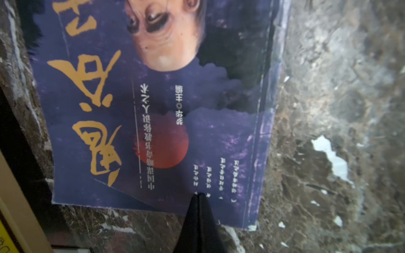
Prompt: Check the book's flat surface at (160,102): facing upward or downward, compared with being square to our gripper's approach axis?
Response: Up

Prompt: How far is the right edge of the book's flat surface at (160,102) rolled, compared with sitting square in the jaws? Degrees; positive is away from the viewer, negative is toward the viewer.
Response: -11

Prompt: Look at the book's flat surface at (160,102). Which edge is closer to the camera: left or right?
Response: The right edge

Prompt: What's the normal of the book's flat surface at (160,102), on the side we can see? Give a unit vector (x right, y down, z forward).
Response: [-0.17, 0.27, -0.95]

